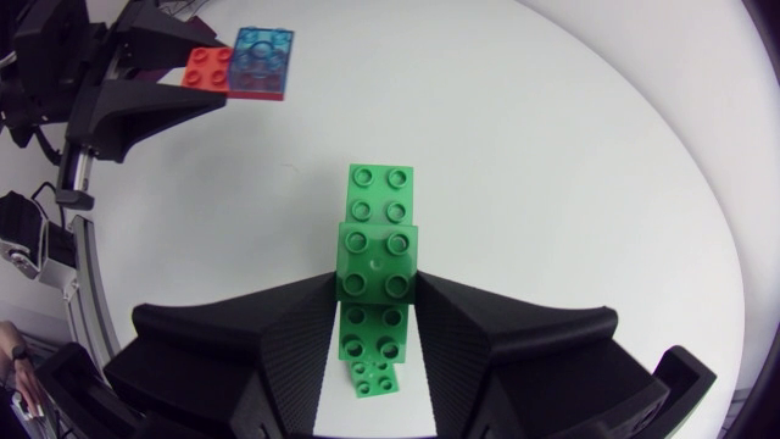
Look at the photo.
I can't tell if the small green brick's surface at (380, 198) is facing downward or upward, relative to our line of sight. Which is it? up
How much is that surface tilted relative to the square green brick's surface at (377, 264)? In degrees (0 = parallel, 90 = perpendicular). 9 degrees
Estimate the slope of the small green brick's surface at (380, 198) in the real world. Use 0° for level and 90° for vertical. 7 degrees
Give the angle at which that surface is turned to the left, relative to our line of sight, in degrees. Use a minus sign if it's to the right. 0
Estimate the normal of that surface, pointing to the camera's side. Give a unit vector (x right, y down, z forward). (0.03, -0.23, -0.97)
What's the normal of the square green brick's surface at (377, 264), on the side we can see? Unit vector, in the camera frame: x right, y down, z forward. (0.02, -0.08, -1.00)
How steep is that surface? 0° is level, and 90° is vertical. 15 degrees
